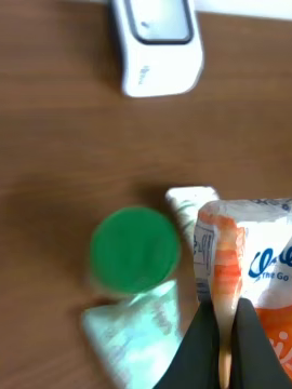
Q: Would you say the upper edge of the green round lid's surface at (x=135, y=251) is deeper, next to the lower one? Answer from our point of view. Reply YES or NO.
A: YES
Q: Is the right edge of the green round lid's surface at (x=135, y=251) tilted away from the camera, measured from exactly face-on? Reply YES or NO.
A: YES
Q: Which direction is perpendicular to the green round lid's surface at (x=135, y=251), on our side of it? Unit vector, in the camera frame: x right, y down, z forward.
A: (0.22, -0.31, -0.93)
